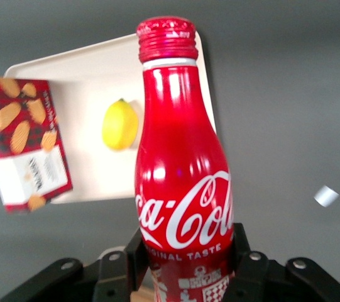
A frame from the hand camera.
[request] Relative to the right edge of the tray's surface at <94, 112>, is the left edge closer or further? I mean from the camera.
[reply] Further
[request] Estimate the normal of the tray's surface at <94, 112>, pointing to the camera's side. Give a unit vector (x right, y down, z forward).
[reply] x=-0.33, y=0.22, z=-0.92
